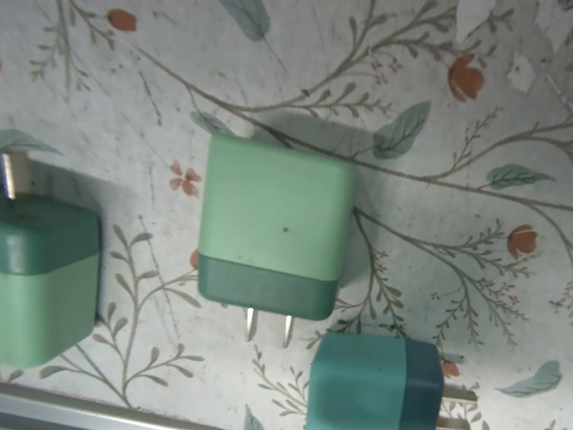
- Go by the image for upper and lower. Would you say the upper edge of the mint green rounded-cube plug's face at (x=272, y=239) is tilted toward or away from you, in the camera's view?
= toward
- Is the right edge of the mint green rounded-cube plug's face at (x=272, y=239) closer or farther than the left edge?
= closer
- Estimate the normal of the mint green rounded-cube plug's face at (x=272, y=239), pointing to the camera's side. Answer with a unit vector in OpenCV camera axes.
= (-0.28, 0.16, -0.95)
